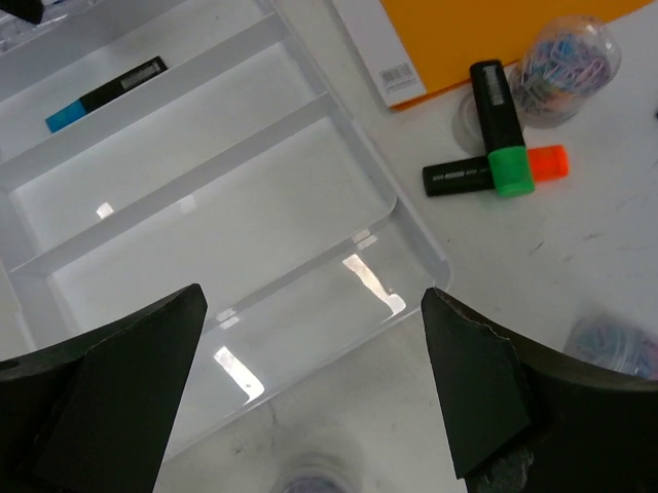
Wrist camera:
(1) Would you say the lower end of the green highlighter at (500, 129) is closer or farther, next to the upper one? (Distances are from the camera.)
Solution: Closer.
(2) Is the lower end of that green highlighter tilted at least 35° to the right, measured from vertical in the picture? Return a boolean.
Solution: False
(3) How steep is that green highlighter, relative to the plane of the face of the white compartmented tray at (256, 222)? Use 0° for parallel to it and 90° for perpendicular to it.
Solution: 2°.
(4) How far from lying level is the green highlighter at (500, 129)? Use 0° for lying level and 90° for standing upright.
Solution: 2°.
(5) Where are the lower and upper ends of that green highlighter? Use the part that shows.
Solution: (516, 196) and (484, 60)
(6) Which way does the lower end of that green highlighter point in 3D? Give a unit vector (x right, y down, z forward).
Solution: x=0.12, y=0.97, z=-0.23
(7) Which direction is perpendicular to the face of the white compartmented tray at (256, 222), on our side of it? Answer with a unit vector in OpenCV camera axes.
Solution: x=-0.05, y=-0.18, z=-0.98
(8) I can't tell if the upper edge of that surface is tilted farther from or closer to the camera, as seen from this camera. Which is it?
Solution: Farther.
